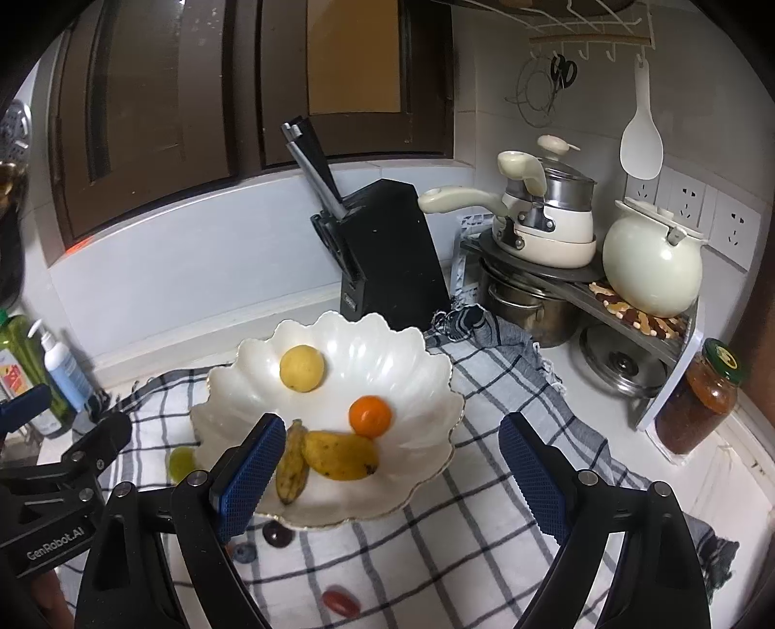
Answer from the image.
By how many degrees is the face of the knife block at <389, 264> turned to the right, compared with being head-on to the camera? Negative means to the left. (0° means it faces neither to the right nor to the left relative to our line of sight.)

29

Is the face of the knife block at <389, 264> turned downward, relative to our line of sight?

yes

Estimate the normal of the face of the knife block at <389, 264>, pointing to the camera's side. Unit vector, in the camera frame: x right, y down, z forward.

x=0.45, y=0.44, z=-0.77

